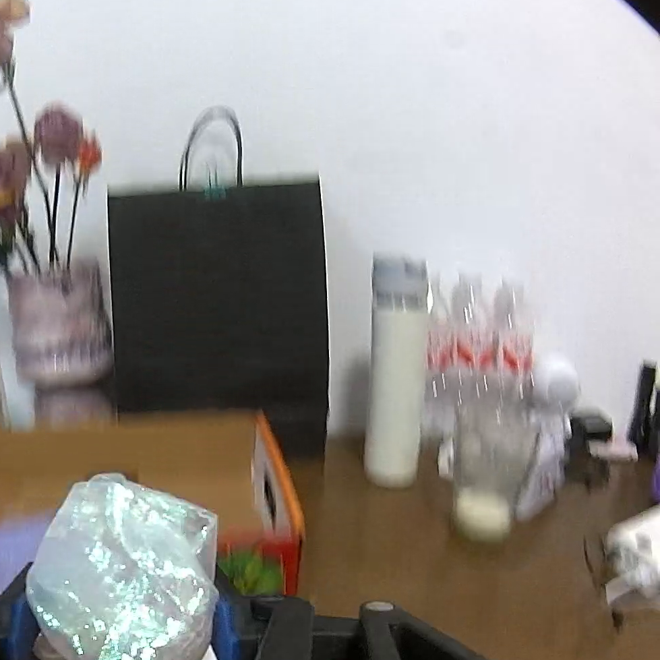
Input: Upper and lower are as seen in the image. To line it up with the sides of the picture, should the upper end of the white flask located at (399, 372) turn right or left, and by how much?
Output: turn it left by 3 degrees
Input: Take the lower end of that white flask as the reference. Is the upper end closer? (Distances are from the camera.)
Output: yep
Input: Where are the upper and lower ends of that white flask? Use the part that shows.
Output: (401, 256) and (387, 488)
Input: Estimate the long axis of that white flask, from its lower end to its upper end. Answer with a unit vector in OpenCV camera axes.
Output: [0.02, -0.99, -0.13]
